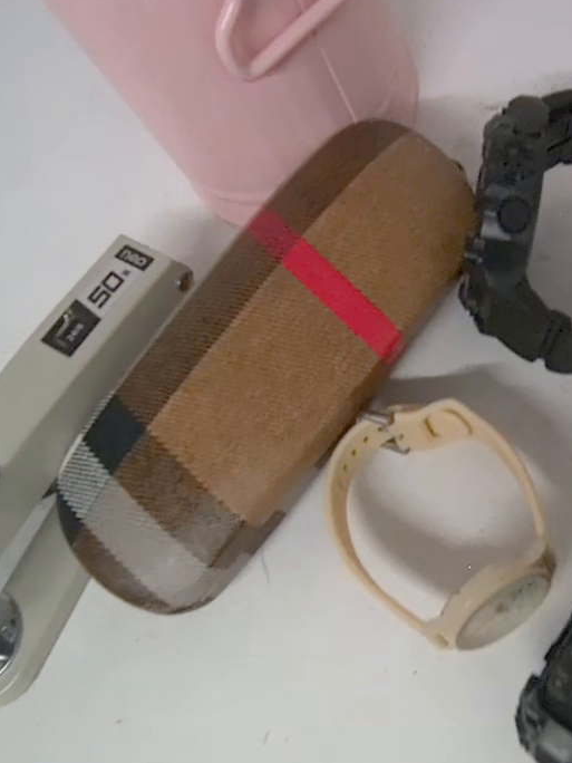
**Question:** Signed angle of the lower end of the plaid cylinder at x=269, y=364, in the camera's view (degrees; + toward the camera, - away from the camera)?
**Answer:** 1

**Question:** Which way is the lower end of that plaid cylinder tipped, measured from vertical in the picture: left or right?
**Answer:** Left.

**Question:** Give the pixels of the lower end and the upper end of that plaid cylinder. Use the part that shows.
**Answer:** x=106, y=588 and x=434, y=140

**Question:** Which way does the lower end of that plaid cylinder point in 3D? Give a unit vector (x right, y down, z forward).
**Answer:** (-0.62, 0.79, -0.01)

